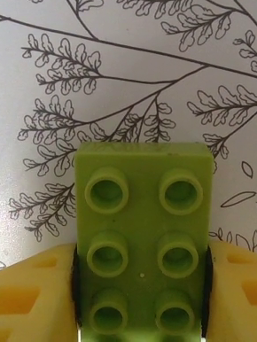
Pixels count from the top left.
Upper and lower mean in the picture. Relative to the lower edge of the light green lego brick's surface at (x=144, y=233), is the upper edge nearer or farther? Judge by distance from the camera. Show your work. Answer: Normal (right, down, forward): (-0.02, 0.33, -0.95)
Result: nearer
